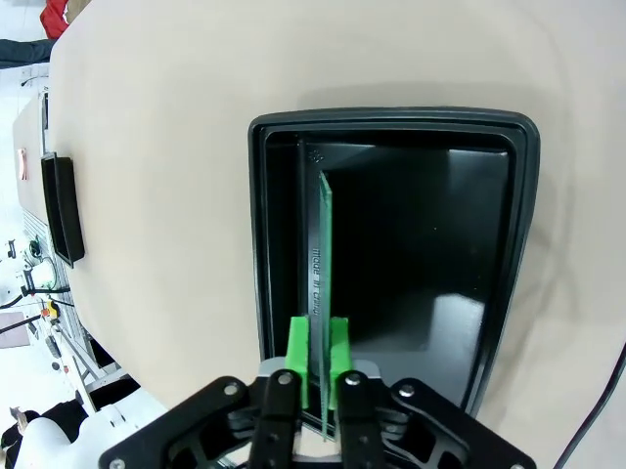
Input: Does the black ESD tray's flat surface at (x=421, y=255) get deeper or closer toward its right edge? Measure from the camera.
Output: Closer.
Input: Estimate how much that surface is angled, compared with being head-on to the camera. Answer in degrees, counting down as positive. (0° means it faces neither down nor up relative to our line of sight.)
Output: 17
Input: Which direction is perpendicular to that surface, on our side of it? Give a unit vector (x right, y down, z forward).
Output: (-0.57, 0.23, -0.79)
